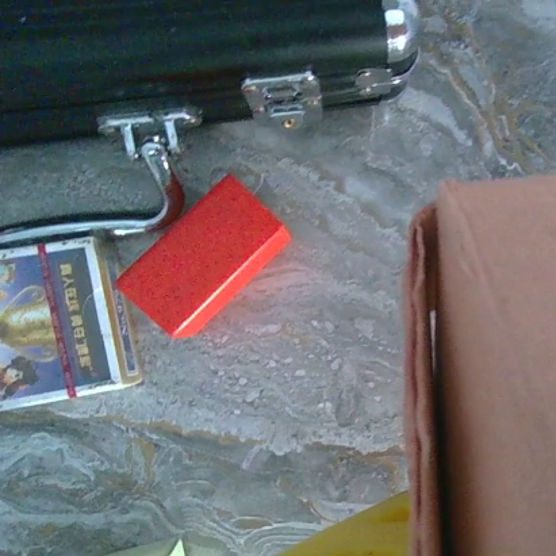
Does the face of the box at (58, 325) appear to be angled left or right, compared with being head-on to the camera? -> Left.
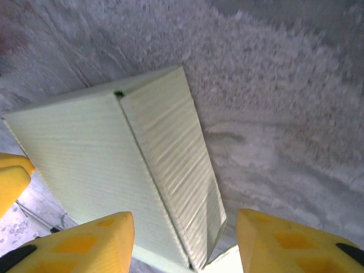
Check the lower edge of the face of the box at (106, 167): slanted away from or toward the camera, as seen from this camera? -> Away from the camera.
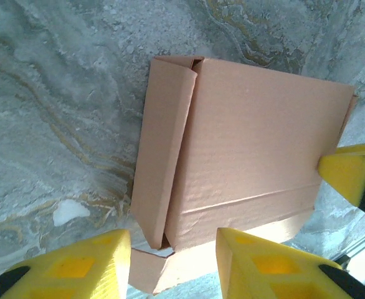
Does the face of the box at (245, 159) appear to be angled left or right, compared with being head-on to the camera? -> Right.
